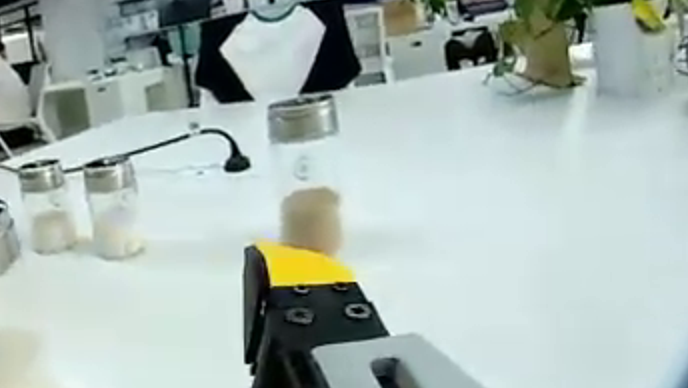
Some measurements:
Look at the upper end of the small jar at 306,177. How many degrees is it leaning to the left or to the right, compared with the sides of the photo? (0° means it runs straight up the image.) 6 degrees left.
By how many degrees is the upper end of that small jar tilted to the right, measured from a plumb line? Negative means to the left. -1
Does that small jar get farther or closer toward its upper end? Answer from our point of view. Closer.
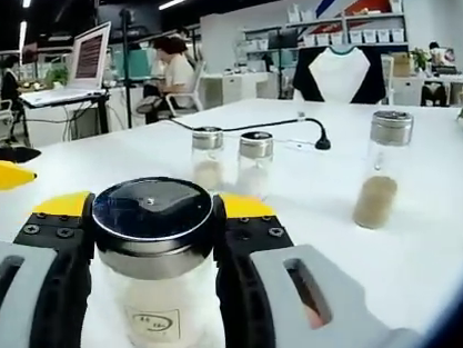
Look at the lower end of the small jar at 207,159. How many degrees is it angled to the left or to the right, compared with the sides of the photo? 0 degrees.
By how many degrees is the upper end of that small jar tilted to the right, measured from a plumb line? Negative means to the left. 0
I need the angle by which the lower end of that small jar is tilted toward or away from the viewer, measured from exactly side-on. 20 degrees away.
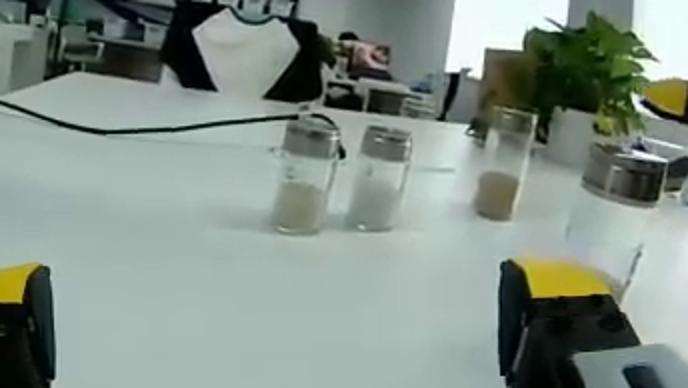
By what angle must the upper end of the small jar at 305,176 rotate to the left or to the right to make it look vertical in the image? Turn it 11 degrees left.
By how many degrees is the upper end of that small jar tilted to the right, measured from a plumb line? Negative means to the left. 0
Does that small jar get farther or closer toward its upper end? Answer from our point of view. Closer.
